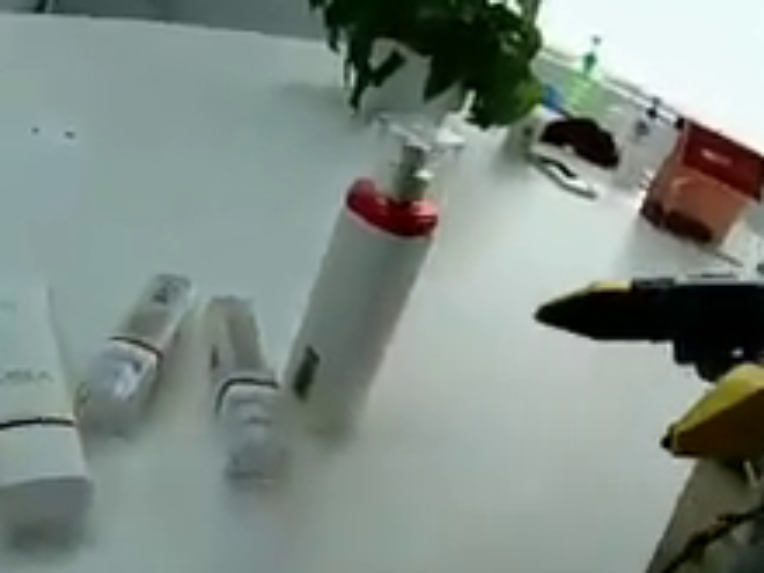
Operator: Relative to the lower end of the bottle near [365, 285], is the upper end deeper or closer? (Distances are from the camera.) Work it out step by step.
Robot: Ends: upper [418, 142]; lower [309, 426]
Axis, lower to upper (right, down, forward): [0.35, -0.87, -0.35]
Result: Closer
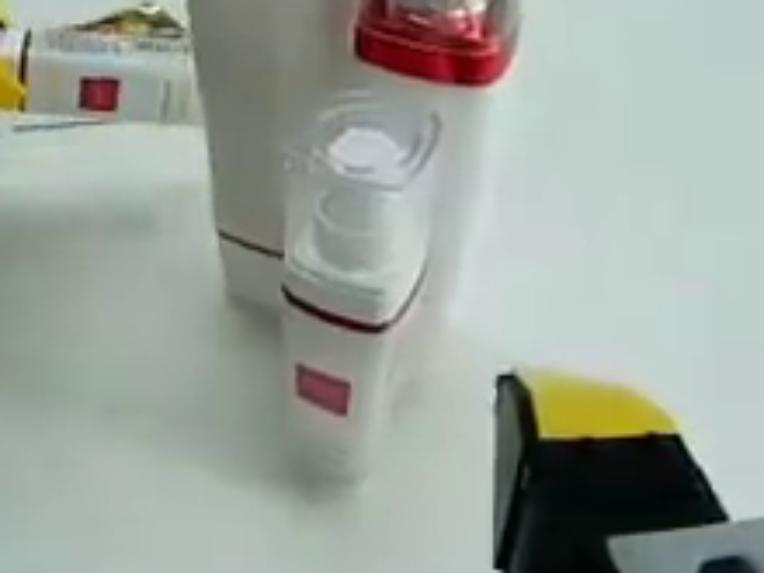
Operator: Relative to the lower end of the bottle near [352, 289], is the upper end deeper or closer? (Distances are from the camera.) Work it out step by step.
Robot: Ends: upper [365, 95]; lower [328, 481]
Axis, lower to upper (right, down, forward): [0.08, -0.76, -0.64]
Result: Closer
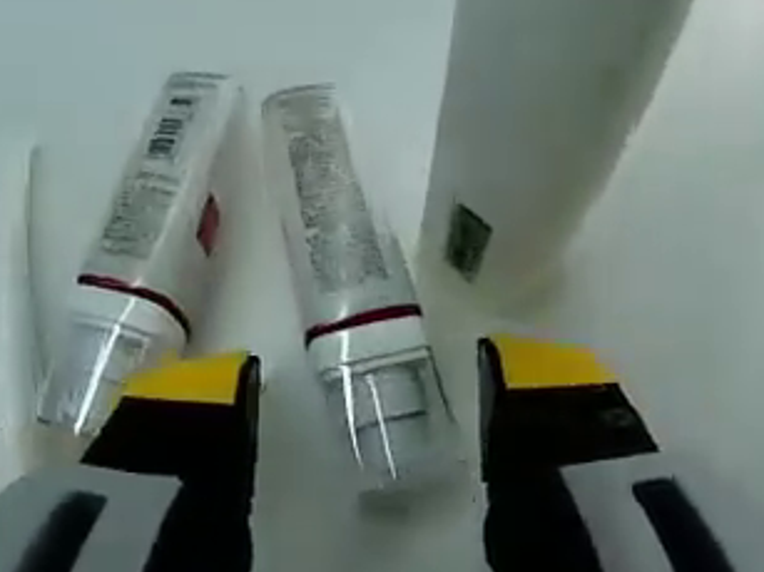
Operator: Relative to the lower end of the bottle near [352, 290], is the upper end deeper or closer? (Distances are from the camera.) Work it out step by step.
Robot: Ends: upper [290, 89]; lower [422, 486]
Axis, lower to upper (right, down, forward): [-0.31, -0.89, 0.34]
Result: Deeper
